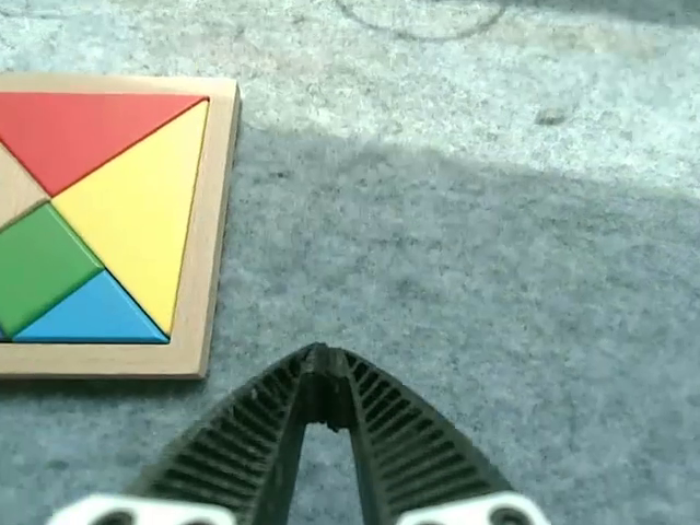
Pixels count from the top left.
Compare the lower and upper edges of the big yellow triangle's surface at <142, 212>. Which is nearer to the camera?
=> the lower edge
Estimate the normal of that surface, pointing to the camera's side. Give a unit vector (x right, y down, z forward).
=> (0.06, -0.43, -0.90)
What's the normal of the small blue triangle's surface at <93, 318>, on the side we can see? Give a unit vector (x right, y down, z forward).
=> (0.02, -0.39, -0.92)
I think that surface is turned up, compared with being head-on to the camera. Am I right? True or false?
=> true
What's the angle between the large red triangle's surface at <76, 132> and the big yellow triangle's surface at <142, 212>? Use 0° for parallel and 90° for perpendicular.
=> 2 deg
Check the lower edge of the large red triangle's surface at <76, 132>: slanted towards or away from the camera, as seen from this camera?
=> towards the camera
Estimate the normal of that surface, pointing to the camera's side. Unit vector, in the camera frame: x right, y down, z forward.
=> (0.03, -0.43, -0.90)
